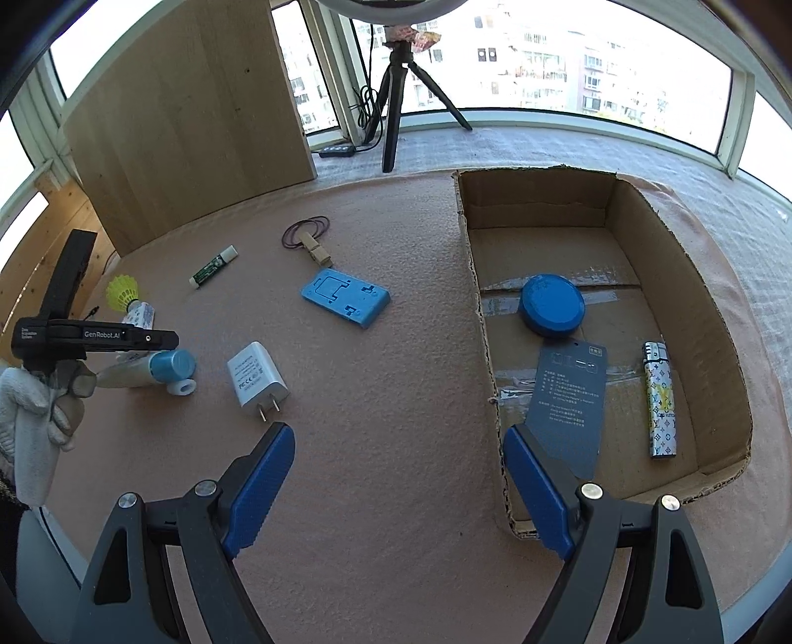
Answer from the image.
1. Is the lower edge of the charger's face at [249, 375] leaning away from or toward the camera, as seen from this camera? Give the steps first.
Normal (right, down, forward): (-0.19, -0.58, -0.79)
Result: Toward
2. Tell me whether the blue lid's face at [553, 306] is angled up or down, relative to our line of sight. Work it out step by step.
Normal (right, down, forward): (-0.17, -0.47, -0.86)
Result: Up
